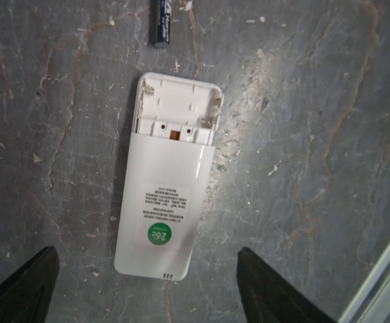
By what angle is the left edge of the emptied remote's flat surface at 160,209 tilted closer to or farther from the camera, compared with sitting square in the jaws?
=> 0°
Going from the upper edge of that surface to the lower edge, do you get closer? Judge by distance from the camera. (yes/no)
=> no
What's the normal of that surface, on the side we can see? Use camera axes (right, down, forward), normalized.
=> [0.28, 0.22, -0.94]
